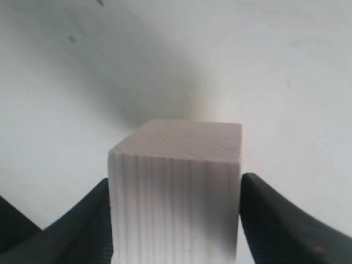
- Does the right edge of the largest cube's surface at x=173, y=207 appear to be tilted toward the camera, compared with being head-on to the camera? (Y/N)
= Y
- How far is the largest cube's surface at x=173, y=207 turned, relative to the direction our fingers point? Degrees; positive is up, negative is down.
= 8
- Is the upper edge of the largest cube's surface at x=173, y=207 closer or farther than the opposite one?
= Closer
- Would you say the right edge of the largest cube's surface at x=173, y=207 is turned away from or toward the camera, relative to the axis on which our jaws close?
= Toward
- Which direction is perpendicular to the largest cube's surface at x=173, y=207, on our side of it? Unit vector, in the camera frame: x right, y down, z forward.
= [-0.16, 0.25, -0.96]
